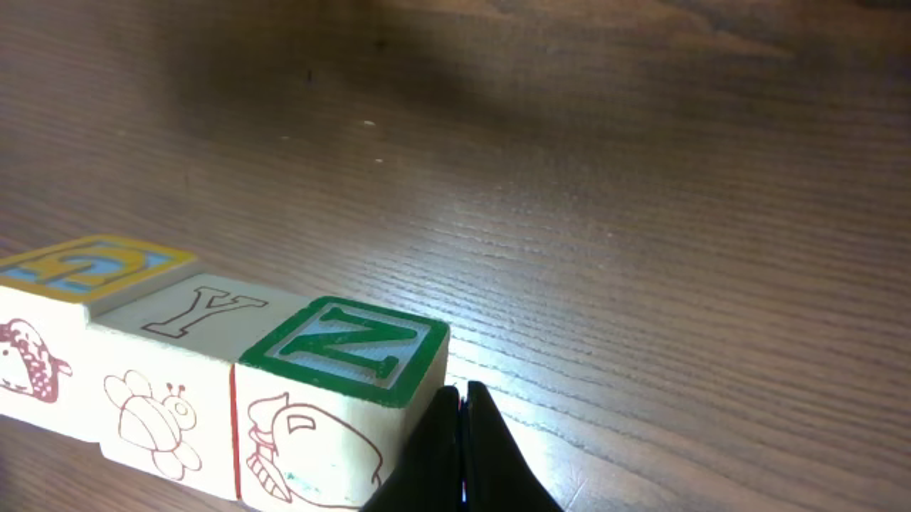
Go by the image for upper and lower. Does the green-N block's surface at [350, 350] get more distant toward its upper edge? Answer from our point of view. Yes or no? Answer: Yes
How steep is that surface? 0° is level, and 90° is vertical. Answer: 77 deg
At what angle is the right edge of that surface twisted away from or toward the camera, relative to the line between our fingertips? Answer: Away by 6 deg
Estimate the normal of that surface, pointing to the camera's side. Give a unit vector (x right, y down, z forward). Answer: x=0.12, y=-0.93, z=-0.35
